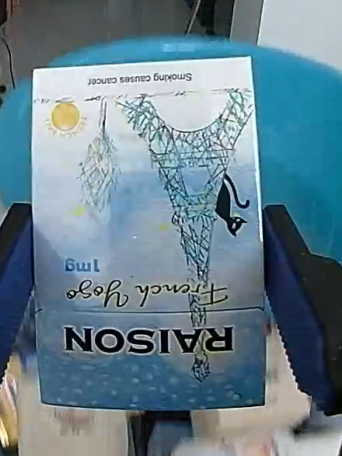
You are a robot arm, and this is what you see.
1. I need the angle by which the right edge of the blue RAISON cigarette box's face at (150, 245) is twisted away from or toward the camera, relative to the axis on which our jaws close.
Toward by 6 degrees.
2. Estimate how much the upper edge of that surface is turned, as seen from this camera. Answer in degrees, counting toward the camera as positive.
4
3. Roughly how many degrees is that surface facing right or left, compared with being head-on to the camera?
Left by 5 degrees.
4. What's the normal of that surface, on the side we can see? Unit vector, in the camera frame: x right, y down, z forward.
[-0.05, 0.03, -1.00]
